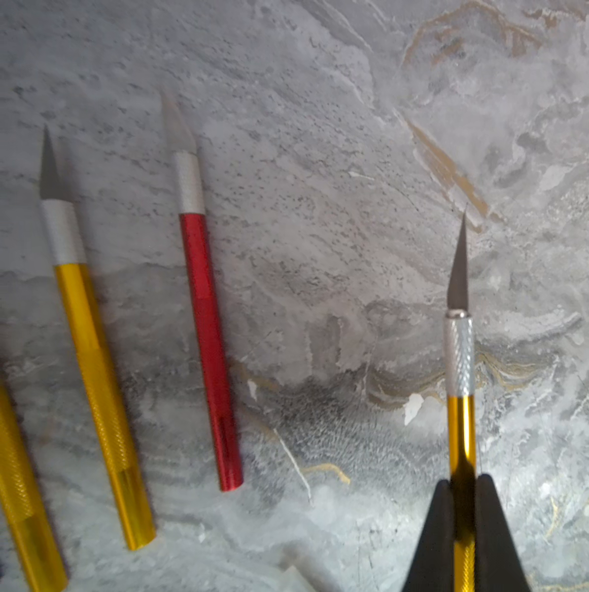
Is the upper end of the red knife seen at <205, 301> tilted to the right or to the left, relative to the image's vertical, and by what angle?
To the left by 8 degrees
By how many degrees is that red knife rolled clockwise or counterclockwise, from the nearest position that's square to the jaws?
Counterclockwise by 5 degrees
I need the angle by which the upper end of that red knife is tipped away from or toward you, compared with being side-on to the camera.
0 degrees
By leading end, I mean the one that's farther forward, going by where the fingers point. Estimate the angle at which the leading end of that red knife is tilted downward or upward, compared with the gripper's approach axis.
Upward by 67 degrees
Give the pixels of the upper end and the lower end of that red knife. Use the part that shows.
<176, 95> and <232, 491>
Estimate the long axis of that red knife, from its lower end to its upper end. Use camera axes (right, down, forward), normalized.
x=-0.11, y=-0.99, z=-0.01
